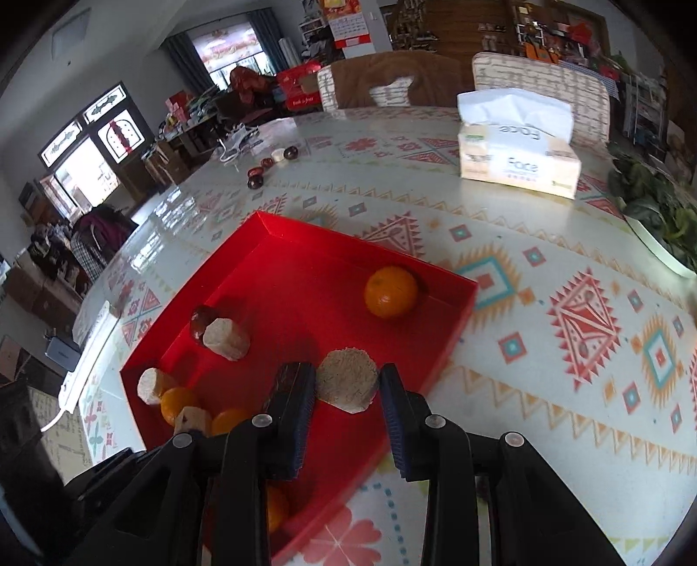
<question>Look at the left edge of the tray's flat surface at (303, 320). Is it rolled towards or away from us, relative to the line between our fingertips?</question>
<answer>away</answer>
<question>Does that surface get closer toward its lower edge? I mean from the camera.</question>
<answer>yes</answer>
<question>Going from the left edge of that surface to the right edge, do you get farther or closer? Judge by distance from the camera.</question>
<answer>closer</answer>
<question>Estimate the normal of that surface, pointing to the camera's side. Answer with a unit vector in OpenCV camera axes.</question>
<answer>(-0.27, -0.60, -0.75)</answer>
